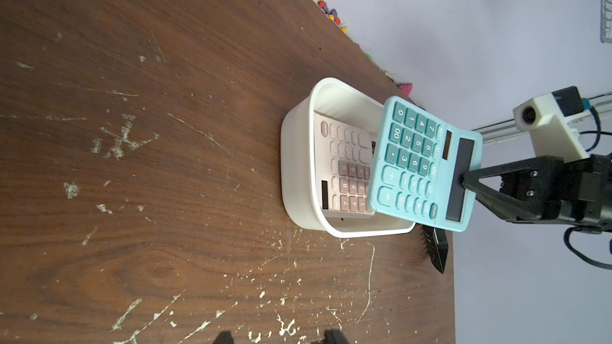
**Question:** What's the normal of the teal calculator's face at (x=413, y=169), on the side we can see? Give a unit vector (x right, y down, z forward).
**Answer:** (0.43, -0.04, -0.90)

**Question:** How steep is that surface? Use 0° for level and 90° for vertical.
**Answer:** 22 deg.

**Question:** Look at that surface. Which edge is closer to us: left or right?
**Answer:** Left.

